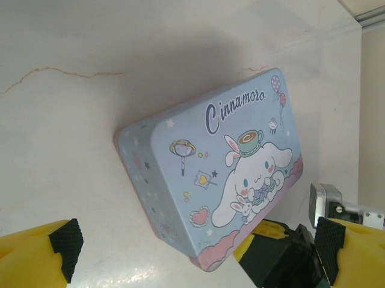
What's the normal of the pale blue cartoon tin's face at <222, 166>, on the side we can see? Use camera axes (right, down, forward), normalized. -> x=0.61, y=0.01, z=-0.79
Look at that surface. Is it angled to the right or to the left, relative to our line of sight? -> right
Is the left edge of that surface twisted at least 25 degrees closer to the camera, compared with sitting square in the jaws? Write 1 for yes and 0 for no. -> 1
